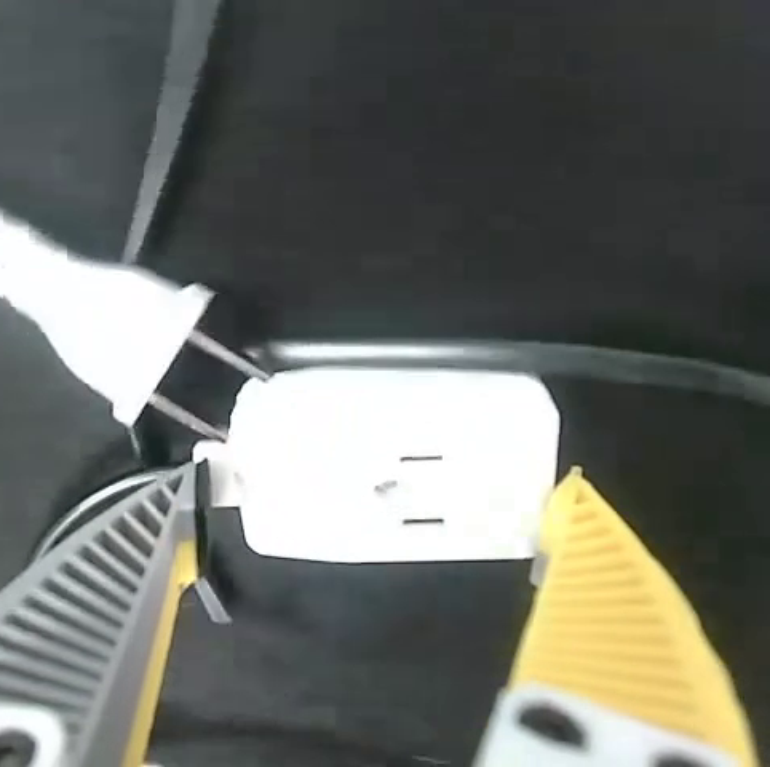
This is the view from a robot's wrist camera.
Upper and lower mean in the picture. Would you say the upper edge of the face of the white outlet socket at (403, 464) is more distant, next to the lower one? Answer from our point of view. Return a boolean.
false
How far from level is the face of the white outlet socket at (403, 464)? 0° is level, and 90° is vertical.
3°
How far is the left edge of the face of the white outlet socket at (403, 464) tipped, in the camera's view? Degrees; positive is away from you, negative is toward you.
-8
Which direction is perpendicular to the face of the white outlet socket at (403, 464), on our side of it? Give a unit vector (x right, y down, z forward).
x=0.10, y=0.28, z=-0.95
